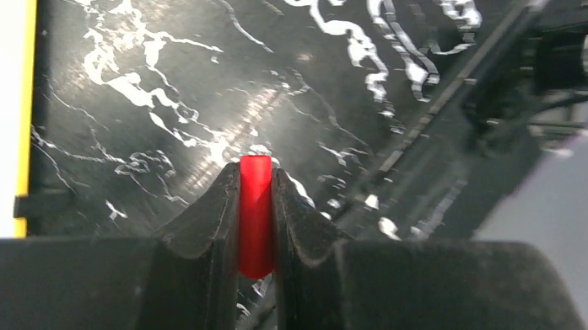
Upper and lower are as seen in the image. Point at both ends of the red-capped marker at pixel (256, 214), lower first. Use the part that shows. (256, 278) and (255, 155)
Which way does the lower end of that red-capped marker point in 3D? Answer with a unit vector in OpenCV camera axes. [0.02, 0.99, -0.11]
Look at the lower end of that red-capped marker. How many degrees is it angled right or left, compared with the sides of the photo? 0°.
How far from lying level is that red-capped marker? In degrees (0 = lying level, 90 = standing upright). 15°.
